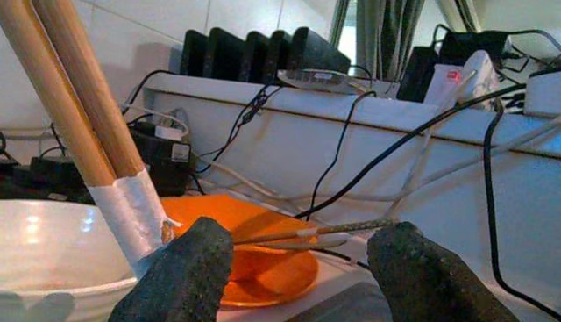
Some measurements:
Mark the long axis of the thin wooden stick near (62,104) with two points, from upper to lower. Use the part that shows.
(5,0) and (105,185)

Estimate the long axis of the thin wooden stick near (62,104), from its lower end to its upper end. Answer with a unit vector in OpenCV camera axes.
[-0.28, -0.92, -0.28]

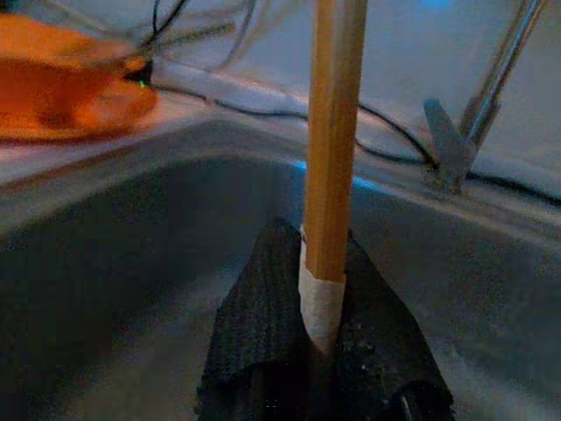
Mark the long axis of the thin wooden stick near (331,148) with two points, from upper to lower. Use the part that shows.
(342,0) and (320,280)

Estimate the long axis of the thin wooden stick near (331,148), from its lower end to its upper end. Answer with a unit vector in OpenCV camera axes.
[0.07, -0.99, -0.10]

